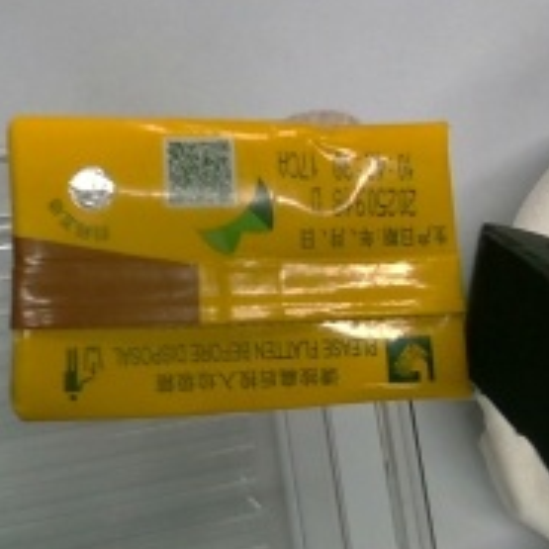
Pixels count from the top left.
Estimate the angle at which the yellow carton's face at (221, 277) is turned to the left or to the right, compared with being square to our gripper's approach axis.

6 degrees right

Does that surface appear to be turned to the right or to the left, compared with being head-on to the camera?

right

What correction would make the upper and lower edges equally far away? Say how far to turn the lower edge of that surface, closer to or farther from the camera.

turn it 1 degree closer to the camera

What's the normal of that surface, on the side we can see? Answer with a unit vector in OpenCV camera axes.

(0.28, 0.02, -0.96)

